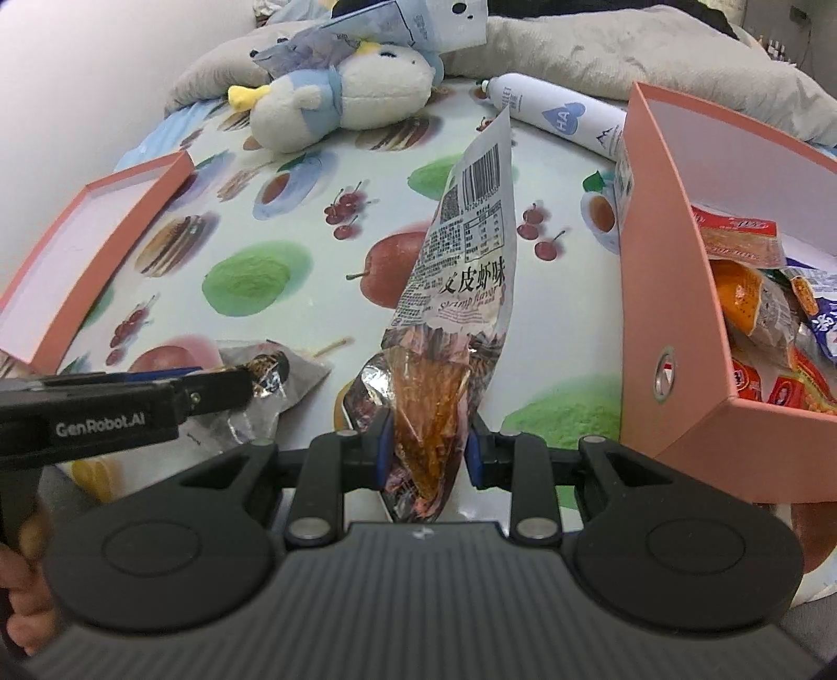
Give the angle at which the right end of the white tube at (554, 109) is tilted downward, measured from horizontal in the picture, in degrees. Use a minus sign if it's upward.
23

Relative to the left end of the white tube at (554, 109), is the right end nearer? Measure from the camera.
yes

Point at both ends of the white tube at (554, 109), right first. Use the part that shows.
(623, 141) and (482, 82)

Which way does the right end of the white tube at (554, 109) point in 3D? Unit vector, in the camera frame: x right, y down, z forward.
x=0.70, y=0.60, z=-0.40

